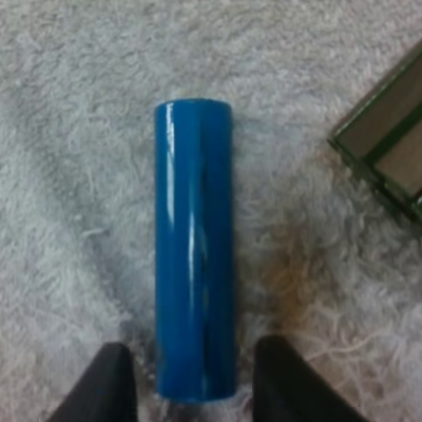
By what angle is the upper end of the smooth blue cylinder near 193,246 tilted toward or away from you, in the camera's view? away by 1°
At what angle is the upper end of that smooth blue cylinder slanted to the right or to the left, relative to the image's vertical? left by 2°
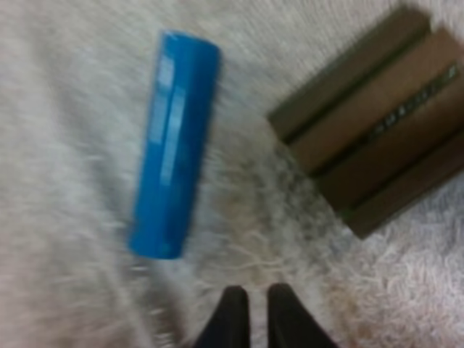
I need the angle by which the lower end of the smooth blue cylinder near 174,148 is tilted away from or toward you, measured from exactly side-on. away by 4°
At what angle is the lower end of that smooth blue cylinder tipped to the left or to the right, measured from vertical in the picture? left by 10°
